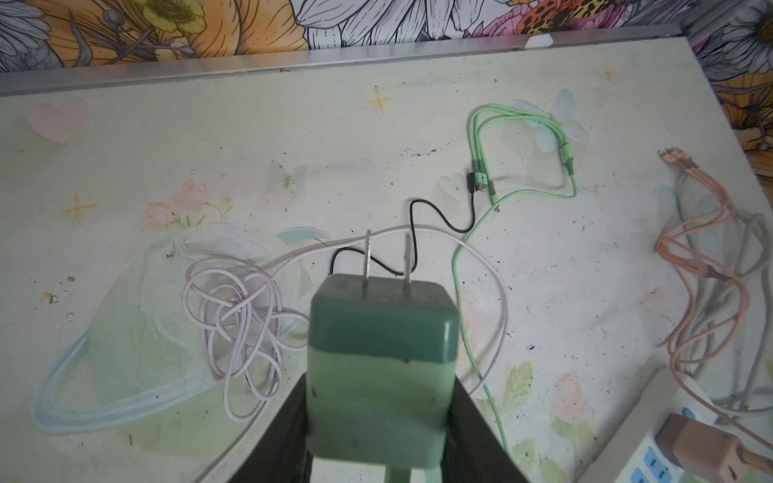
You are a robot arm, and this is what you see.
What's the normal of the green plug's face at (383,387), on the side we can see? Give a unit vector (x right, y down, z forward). x=0.04, y=0.15, z=-0.99
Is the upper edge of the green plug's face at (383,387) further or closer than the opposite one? Closer.
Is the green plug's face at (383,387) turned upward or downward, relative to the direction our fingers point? Upward.
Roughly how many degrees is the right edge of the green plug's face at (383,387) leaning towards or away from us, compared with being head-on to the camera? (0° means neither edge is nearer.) Away from us by 2 degrees.
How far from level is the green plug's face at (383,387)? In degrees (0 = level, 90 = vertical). 22 degrees.
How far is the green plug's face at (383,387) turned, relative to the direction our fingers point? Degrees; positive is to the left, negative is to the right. 0
